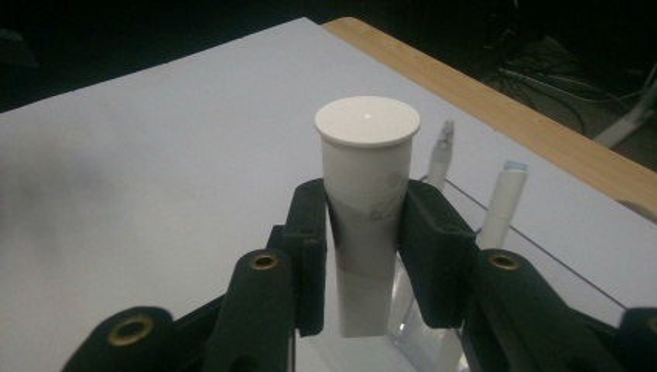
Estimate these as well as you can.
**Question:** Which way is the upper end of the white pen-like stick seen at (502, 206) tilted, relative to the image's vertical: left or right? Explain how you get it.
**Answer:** Ends: upper (517, 162); lower (487, 250)
Result: Right.

